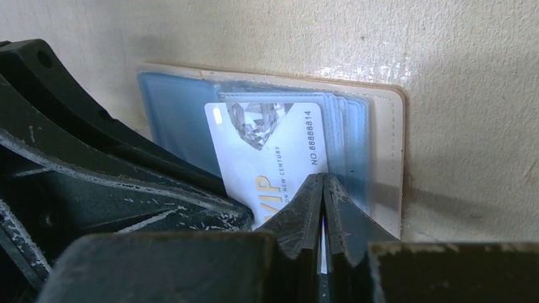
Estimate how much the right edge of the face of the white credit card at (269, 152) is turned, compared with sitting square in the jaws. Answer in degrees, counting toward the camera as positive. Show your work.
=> Normal (right, down, forward): (-0.47, 0.40, -0.79)
Line between the fingertips: (0.99, 0.01, -0.16)
Result: 20
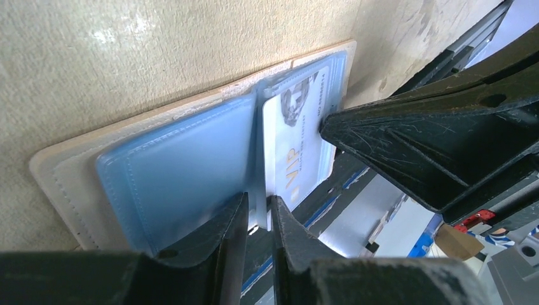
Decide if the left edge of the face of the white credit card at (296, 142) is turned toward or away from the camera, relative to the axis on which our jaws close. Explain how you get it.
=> Normal (right, down, forward): (0.74, 0.40, -0.54)
Line between the fingertips: (1.00, 0.01, 0.00)
Result: Toward the camera.
